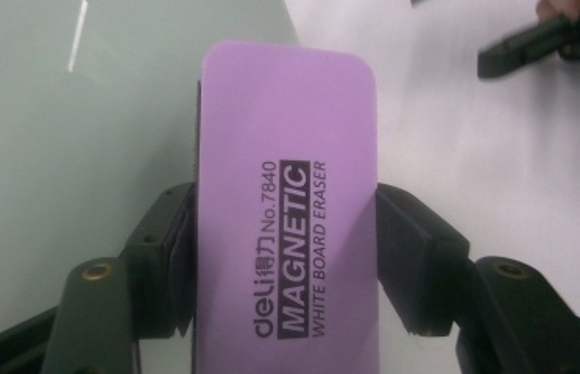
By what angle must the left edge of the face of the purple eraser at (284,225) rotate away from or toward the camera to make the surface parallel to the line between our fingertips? Turn it 12° away from the camera.
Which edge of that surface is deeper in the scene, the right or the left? Right.
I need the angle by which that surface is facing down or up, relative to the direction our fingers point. 23° up.
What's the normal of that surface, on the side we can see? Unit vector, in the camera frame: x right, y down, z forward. [0.32, -0.10, -0.94]
